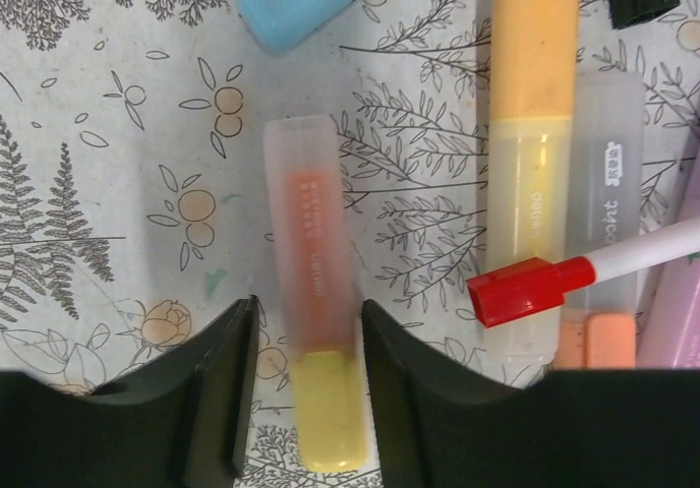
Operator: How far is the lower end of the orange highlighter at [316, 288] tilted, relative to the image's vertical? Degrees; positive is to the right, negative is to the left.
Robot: 7
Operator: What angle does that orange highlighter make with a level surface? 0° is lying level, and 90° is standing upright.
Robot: 4°.
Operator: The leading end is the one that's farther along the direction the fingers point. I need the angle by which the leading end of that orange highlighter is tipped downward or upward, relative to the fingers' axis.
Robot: 43° up.
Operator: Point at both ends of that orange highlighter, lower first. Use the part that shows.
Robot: [337, 471] and [297, 117]
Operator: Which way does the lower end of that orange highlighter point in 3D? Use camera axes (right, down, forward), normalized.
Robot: x=0.11, y=0.99, z=0.04
